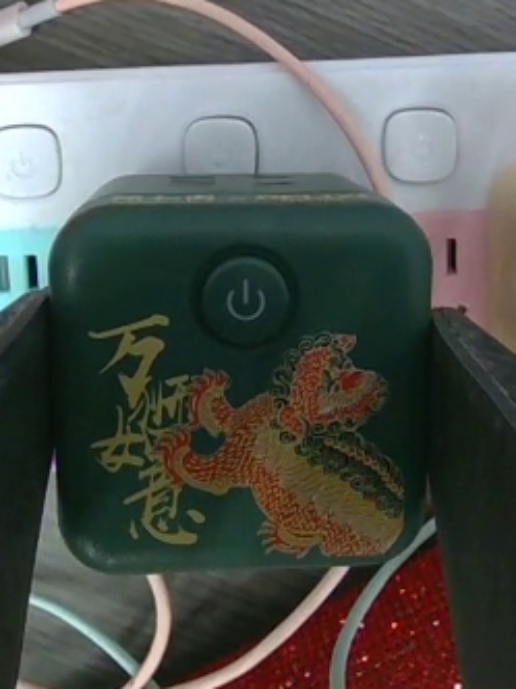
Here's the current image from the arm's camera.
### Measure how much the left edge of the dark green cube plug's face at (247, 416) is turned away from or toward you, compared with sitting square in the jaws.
toward by 2°

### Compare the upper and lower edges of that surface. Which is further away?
lower

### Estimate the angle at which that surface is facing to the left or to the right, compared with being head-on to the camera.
right by 2°

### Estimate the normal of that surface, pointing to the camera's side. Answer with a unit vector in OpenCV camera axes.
(0.04, 0.26, -0.96)

